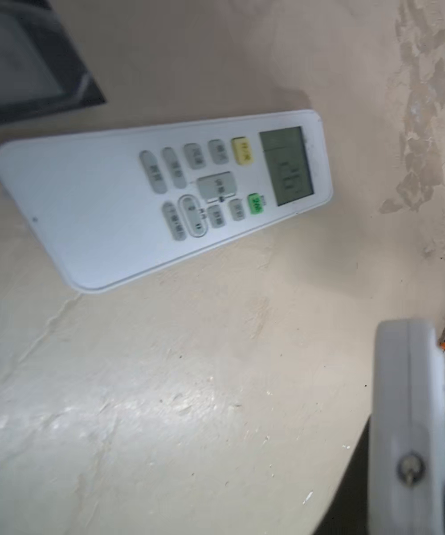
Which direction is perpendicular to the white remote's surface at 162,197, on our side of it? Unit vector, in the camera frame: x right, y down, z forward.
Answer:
[0.42, 0.26, -0.87]
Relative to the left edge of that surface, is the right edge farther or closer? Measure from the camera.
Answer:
Farther.
